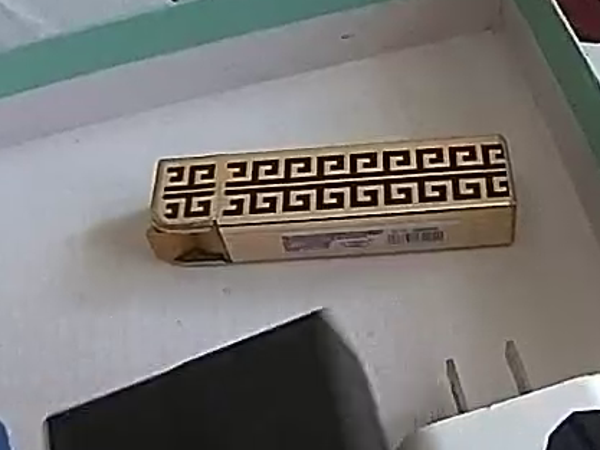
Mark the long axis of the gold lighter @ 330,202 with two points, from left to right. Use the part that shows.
146,217 and 514,186
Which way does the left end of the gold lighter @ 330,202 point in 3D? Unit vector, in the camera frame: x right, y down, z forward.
[-0.99, 0.08, 0.12]
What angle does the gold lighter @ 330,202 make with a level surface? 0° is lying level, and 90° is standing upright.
1 degree
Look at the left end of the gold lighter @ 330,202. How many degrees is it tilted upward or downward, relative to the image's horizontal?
down by 5 degrees
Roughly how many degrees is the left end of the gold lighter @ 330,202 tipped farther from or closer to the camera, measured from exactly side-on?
farther by 5 degrees
